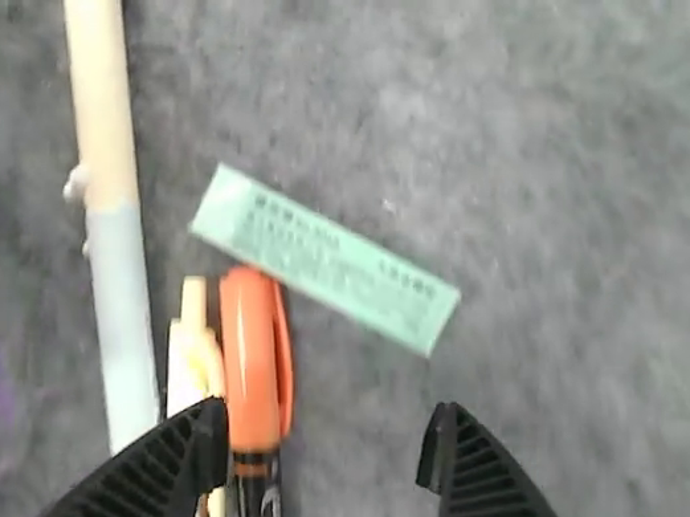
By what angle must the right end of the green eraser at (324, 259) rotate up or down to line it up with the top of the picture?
turn it up by 28°
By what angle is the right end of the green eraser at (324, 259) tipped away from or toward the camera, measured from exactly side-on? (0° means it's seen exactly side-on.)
away by 5°
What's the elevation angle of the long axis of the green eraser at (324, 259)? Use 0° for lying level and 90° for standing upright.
0°
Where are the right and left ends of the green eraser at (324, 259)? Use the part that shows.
(447, 323) and (204, 196)
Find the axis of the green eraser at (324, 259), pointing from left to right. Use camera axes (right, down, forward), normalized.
x=0.88, y=0.46, z=0.10
